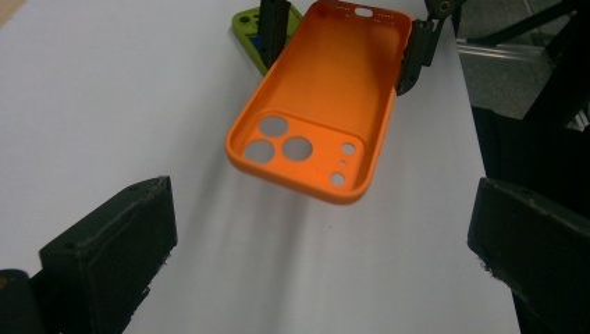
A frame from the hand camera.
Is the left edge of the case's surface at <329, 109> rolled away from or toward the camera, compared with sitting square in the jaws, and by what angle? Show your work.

Normal (right, down, forward): x=0.01, y=-0.51, z=-0.86
Line between the fingertips: x=1.00, y=0.00, z=0.00
Result: 0 degrees

